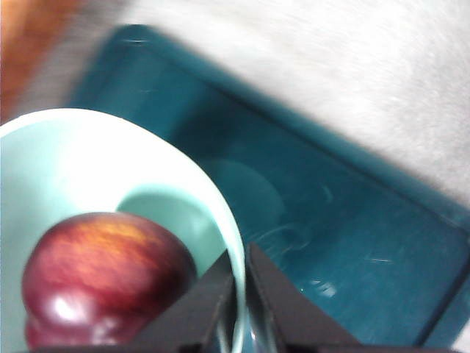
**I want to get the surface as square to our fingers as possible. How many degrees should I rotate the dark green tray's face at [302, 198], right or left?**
turn it right by 12 degrees

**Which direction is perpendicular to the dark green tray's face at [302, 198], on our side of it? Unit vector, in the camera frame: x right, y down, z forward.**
x=-0.19, y=-0.06, z=-0.98

